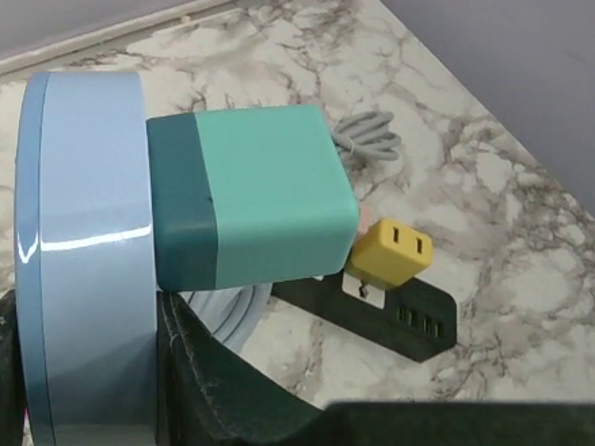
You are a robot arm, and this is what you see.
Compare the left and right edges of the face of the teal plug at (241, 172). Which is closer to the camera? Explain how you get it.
Normal (right, down, forward): (0.20, -0.62, -0.76)
Result: the left edge
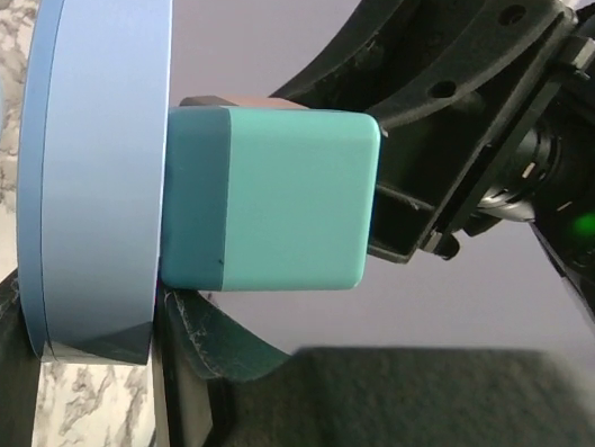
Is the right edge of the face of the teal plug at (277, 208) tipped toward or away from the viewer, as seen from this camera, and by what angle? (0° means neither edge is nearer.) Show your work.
Normal (right, down, forward): (0.35, 0.23, -0.91)
Result: 19° away from the viewer
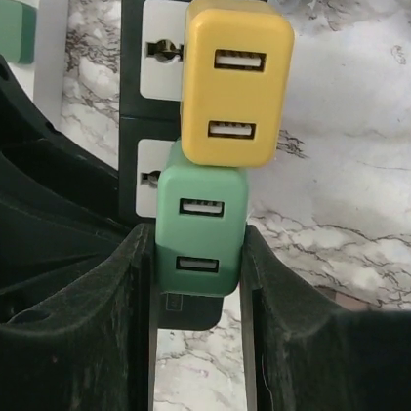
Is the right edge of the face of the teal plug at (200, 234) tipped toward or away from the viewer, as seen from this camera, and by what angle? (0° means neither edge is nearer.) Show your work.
Normal (right, down, forward): (-0.11, 0.31, -0.94)
Result: 7° toward the viewer
